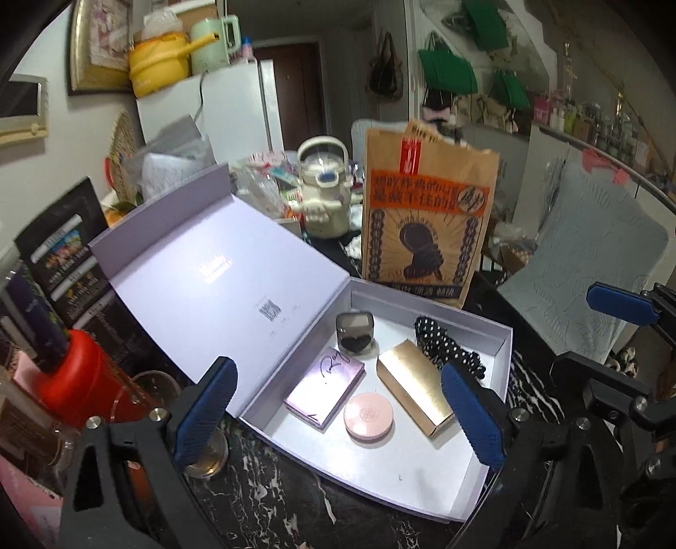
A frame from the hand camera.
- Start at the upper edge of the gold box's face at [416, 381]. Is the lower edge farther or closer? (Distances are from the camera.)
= Closer.
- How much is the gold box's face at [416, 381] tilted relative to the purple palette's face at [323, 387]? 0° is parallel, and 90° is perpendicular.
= 4°.
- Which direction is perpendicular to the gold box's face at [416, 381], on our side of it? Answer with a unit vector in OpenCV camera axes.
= (-0.10, -0.76, -0.64)
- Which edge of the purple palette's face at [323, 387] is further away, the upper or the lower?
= Upper.
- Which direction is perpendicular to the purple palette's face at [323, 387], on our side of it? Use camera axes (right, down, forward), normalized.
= (-0.03, -0.76, -0.65)
